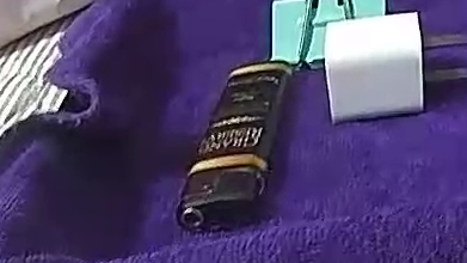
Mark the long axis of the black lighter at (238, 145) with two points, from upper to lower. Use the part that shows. (271, 55) and (209, 237)
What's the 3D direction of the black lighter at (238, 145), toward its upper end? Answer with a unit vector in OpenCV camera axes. (0.19, -0.56, 0.81)
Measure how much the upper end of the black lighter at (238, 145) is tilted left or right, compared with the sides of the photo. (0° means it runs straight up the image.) 19 degrees right.
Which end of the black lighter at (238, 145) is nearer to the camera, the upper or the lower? Lower.
